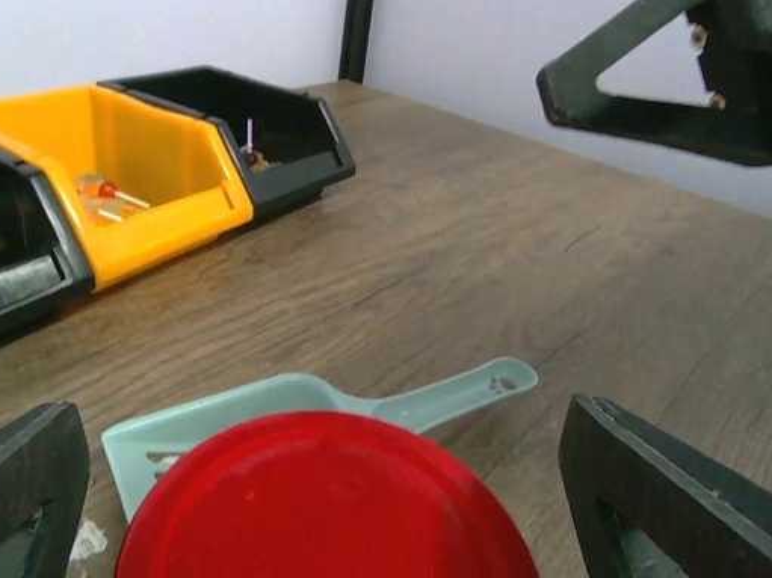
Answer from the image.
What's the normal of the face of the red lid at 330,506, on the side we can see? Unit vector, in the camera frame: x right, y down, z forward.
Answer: [0.16, -0.72, -0.67]
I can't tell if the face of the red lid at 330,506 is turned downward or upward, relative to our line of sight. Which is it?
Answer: Upward.
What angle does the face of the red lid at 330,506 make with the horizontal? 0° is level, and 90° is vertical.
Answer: 10 degrees.
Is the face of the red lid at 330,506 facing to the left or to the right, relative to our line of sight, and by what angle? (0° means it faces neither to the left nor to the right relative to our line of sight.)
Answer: 6 degrees to the right.
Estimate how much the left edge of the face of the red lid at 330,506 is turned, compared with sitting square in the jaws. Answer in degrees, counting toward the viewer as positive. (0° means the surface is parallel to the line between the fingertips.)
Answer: 6
